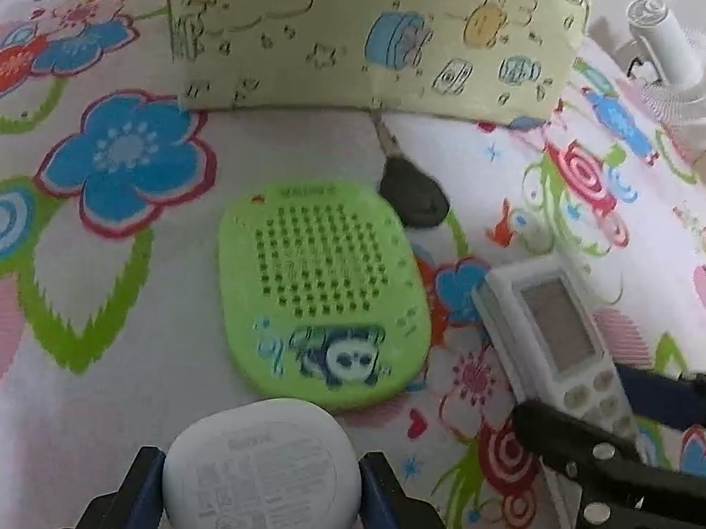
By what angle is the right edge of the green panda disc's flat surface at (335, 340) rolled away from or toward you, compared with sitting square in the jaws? 0°
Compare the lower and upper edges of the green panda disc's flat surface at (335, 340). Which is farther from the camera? upper
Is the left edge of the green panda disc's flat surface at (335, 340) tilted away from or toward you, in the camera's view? toward
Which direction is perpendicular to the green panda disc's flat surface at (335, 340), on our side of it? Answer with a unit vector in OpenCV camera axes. x=0.20, y=-0.51, z=-0.83
